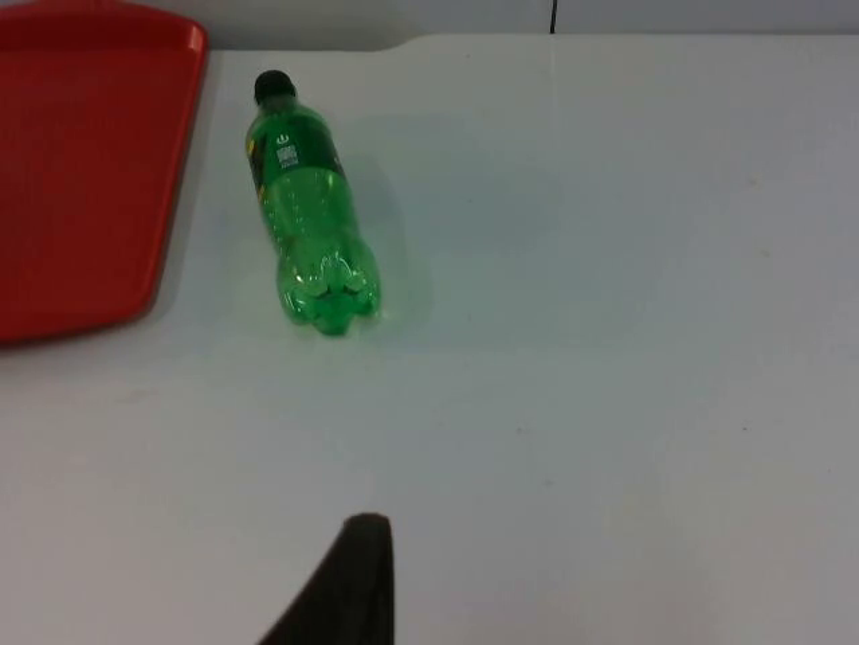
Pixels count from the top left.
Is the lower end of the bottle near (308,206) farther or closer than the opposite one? Closer
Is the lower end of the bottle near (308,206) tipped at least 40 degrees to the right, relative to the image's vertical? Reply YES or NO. NO
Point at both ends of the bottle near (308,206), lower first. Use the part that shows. (344,333) and (269,70)
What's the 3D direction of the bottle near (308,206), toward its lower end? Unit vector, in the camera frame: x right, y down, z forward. (0.28, 0.81, -0.52)
